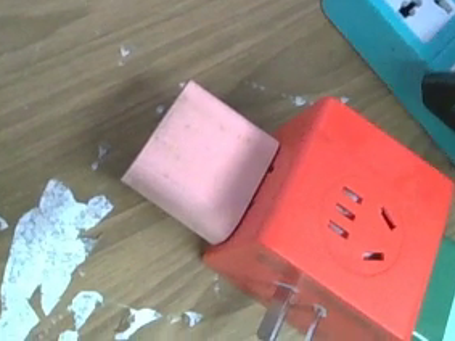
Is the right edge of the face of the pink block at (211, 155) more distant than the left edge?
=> yes
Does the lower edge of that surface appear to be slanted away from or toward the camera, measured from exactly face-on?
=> toward the camera
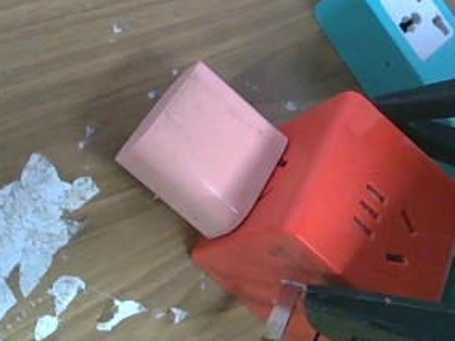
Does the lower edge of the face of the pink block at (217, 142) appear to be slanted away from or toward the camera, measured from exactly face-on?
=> toward the camera
